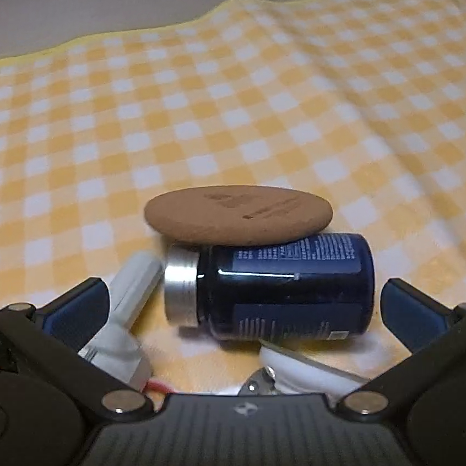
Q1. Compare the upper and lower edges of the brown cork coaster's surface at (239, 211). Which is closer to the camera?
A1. lower

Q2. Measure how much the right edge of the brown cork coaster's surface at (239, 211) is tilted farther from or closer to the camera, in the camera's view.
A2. 2° closer

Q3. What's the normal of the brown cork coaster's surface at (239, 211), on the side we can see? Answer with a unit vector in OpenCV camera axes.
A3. (-0.02, -0.93, -0.38)

